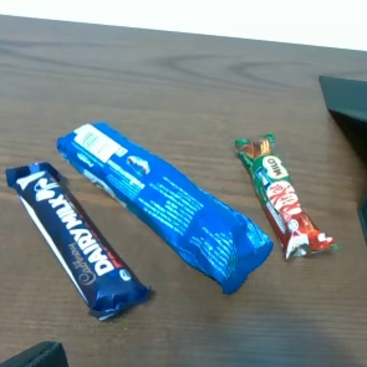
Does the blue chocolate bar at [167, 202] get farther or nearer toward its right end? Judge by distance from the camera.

nearer

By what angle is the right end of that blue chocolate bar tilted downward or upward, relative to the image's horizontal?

38° down

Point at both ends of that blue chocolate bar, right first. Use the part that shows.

[256, 271] and [70, 125]

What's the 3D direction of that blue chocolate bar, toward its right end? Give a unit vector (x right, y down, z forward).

x=0.70, y=0.53, z=-0.47

